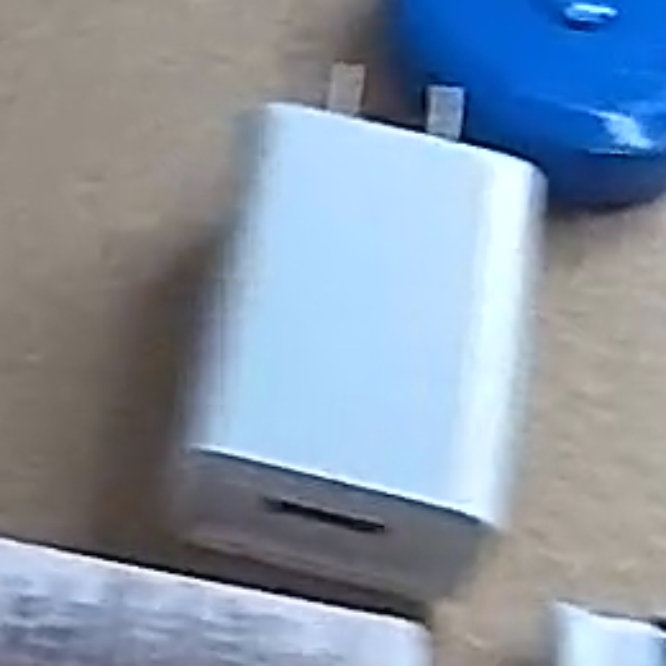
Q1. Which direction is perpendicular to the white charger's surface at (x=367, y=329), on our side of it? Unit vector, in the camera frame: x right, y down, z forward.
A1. (0.17, -0.50, -0.85)

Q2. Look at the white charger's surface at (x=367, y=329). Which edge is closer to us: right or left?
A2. The left edge

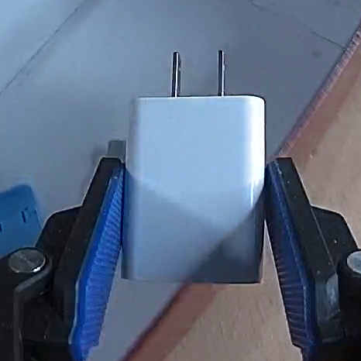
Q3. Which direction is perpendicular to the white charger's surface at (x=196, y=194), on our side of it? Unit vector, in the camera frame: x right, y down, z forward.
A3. (-0.07, 0.01, -1.00)

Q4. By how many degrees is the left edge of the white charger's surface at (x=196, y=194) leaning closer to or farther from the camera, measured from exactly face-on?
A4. Farther from the camera by 2 degrees

